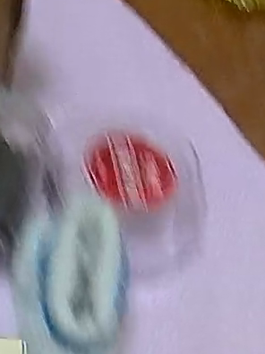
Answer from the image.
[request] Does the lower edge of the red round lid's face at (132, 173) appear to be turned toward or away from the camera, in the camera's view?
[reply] toward the camera
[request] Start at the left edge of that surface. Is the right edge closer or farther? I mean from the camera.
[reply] farther
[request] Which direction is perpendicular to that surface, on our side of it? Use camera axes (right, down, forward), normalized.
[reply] [0.26, -0.62, -0.74]
